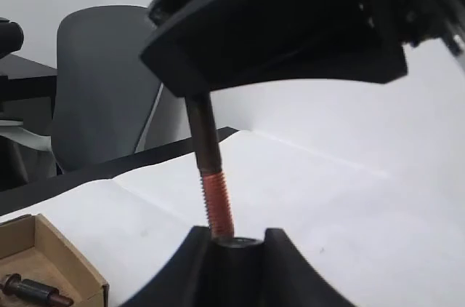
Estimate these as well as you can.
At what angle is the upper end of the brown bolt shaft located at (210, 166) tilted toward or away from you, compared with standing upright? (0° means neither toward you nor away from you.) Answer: Away from me by 19 deg
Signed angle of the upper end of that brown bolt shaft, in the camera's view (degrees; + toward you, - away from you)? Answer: 5
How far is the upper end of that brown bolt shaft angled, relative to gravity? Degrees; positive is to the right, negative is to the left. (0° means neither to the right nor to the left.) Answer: -16
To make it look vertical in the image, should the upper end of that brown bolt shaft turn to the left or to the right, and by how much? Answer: Turn it to the right by 12 deg
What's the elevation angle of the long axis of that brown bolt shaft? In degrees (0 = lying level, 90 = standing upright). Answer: 66 deg
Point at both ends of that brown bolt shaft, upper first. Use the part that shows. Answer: (195, 94) and (224, 237)
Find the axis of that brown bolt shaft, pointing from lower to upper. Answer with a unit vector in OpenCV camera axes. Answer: x=-0.20, y=-0.98, z=-0.07
